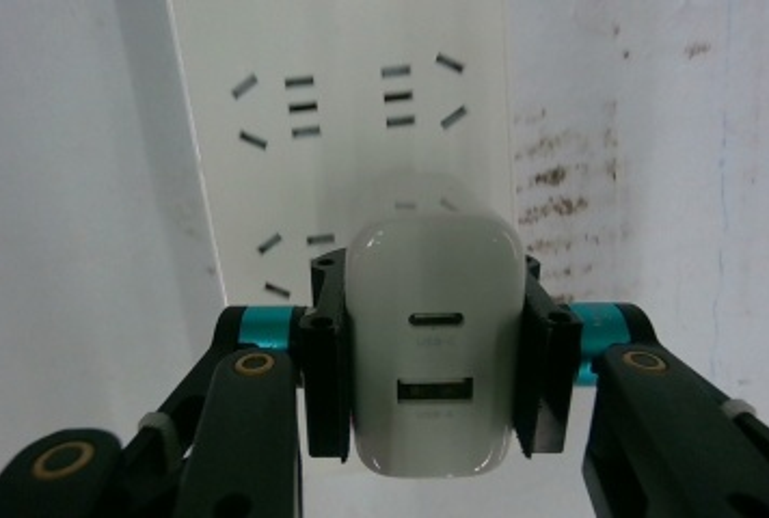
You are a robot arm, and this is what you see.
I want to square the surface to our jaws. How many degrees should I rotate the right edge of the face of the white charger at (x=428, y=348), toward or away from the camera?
turn it away from the camera by 2°
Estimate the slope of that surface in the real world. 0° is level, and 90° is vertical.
3°
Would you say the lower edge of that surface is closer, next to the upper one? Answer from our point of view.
no
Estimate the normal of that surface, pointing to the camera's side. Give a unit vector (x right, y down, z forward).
[0.01, 0.21, -0.98]
